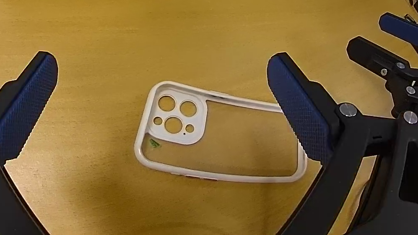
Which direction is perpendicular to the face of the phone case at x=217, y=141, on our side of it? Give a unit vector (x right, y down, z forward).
(0.31, -0.31, -0.90)

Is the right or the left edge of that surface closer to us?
The left edge

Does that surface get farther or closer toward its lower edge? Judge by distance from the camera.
Closer

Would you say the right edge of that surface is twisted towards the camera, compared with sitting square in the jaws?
No

